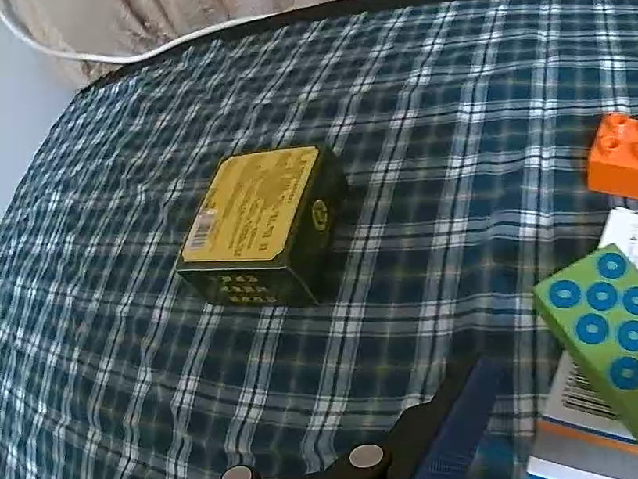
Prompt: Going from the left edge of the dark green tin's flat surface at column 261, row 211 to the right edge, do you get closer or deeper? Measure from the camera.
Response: Closer.

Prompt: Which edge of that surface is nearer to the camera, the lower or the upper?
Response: Lower.

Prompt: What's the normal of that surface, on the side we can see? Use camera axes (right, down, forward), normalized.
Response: (-0.40, -0.57, -0.72)

